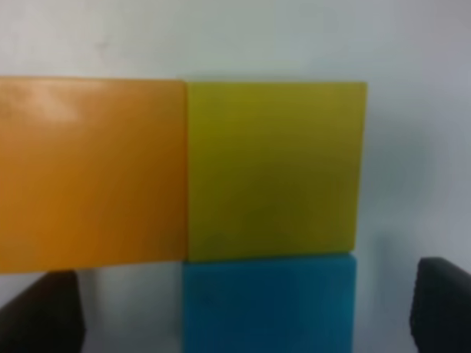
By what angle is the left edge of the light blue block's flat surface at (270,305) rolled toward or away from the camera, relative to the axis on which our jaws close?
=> 9° toward
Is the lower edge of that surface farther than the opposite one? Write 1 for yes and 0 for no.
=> 1
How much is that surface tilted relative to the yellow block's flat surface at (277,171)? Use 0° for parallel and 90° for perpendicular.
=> 1°
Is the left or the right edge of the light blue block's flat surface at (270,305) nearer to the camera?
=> Left
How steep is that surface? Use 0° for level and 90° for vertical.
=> 2°
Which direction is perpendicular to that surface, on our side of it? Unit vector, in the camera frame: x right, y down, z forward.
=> x=0.20, y=0.18, z=-0.96
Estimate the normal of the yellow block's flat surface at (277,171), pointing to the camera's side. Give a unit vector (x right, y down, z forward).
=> x=0.21, y=0.16, z=-0.96
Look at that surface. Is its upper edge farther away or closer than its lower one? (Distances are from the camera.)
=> Closer
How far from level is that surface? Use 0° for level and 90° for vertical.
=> 1°
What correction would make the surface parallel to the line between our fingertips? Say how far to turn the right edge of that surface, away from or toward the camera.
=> Turn it 9° toward the camera
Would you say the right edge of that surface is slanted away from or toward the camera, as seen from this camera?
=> Away
